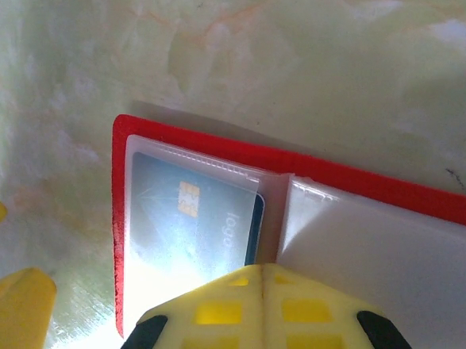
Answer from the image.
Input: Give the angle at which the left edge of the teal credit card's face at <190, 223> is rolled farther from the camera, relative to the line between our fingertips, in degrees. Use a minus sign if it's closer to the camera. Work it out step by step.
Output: Normal (right, down, forward): (-0.57, 0.24, -0.79)
Line between the fingertips: (1.00, -0.02, -0.09)
Result: 30
